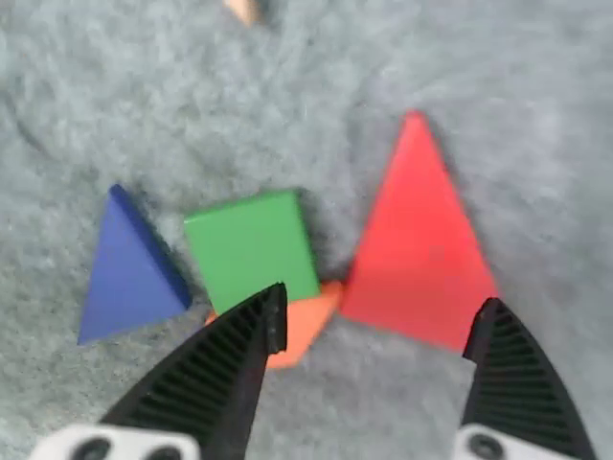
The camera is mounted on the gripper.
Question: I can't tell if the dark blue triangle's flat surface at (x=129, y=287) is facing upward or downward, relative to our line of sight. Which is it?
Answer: Down

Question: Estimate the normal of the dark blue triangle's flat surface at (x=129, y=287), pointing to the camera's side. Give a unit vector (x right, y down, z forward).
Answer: [-0.07, 0.45, -0.89]

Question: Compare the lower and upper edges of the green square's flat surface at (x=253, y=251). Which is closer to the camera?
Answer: Upper

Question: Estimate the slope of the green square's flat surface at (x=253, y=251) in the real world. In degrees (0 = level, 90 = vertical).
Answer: 1°

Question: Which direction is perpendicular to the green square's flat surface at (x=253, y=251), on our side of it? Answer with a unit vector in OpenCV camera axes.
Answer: [-0.04, 0.45, -0.89]

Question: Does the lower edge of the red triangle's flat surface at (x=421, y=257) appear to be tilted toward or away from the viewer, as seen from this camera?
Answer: Away

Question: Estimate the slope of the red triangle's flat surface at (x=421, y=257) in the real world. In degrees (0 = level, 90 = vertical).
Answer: 1°

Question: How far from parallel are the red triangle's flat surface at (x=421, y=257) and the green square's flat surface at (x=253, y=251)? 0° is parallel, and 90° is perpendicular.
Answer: 0°

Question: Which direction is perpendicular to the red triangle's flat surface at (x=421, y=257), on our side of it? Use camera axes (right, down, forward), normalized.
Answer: [-0.04, 0.45, -0.89]

